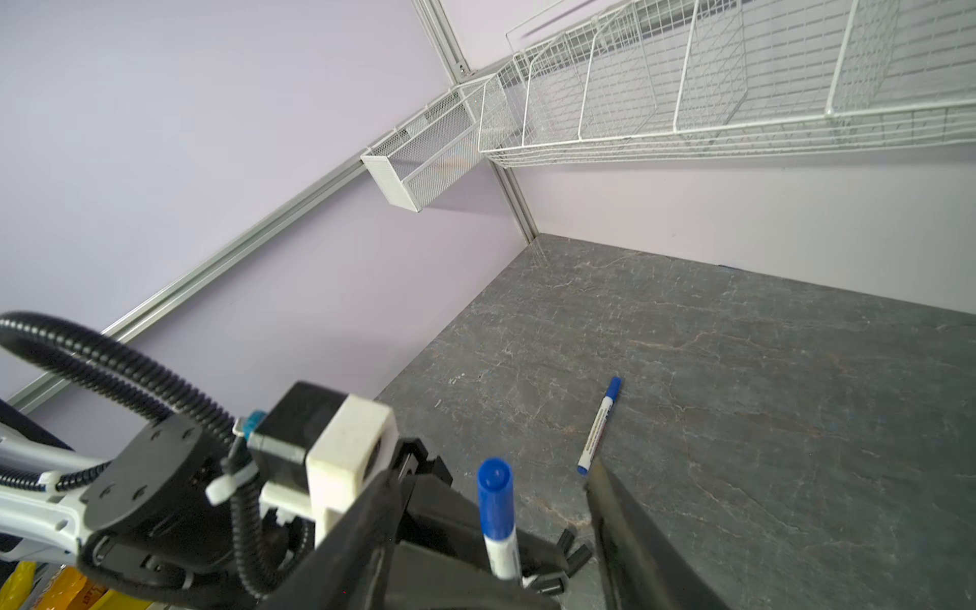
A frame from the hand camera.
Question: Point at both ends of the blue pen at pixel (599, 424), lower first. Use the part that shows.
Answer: (580, 473) and (617, 377)

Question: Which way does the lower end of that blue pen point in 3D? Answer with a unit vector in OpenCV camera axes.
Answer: x=-0.53, y=0.71, z=-0.47

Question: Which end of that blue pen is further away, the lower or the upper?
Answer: the upper end

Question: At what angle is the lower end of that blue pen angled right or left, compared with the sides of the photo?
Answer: left by 21°

